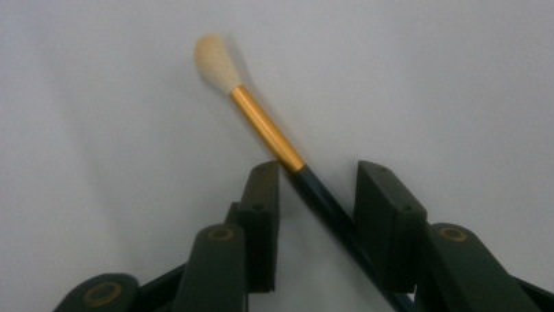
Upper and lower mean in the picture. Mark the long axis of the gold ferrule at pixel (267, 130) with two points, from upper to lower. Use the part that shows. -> (234, 88) and (298, 169)
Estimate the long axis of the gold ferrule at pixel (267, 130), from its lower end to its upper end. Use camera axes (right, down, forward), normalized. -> (-0.62, -0.78, 0.03)
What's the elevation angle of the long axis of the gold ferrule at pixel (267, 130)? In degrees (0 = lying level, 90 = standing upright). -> 0°.
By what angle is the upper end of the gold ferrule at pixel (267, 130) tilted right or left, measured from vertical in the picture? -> Left by 38°.
